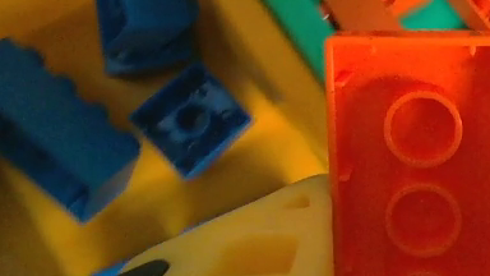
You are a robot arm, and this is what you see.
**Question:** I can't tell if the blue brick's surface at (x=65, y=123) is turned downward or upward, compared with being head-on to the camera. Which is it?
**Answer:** Up

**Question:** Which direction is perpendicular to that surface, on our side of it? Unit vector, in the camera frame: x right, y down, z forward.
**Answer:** x=0.28, y=-0.38, z=-0.88

